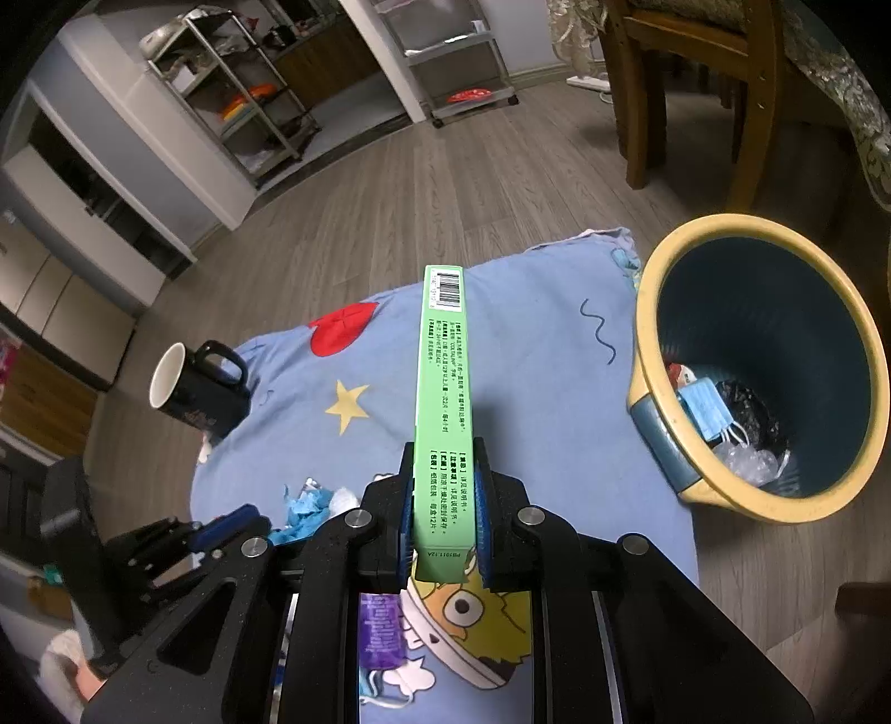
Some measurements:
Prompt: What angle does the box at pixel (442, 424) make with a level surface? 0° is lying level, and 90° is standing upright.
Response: 9°.

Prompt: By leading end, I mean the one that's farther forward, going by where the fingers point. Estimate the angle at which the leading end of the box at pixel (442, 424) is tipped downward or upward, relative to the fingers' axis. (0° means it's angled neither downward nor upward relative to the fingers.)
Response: Upward by 37°.

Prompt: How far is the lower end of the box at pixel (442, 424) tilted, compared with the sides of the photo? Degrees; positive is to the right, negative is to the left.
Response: 0

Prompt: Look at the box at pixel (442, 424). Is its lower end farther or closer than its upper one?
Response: Closer.

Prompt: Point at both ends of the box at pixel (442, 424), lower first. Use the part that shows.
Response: (441, 582) and (444, 265)

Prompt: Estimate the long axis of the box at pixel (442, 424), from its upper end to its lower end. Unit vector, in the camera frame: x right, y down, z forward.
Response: (0.00, 0.78, -0.63)

